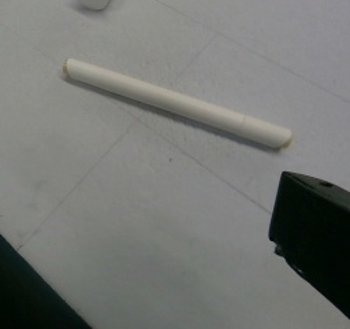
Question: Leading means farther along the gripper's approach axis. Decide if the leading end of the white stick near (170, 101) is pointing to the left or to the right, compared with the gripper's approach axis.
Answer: left

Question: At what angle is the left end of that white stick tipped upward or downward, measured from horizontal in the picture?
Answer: 18 degrees up

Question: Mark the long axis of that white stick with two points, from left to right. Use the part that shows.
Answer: (63, 66) and (290, 141)

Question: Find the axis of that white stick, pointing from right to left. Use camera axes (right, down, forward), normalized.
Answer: (-0.93, -0.36, -0.03)

